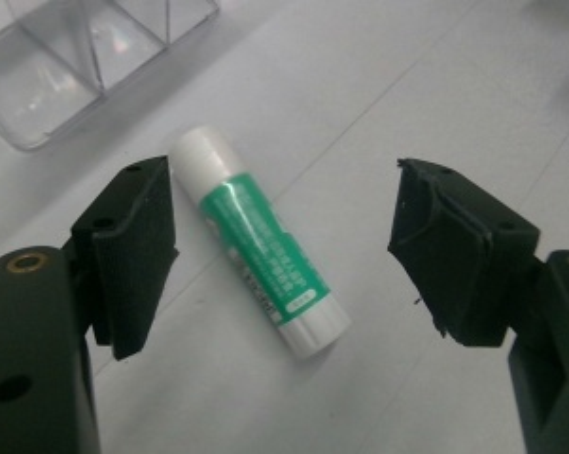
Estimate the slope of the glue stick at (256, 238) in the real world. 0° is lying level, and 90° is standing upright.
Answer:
1°.
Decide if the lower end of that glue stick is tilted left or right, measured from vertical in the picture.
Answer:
Right.
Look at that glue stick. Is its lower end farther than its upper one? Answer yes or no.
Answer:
No.
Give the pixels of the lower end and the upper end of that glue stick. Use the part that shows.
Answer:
(326, 345) and (186, 132)
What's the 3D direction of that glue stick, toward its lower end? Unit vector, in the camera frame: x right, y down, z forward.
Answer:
(0.55, 0.82, -0.16)
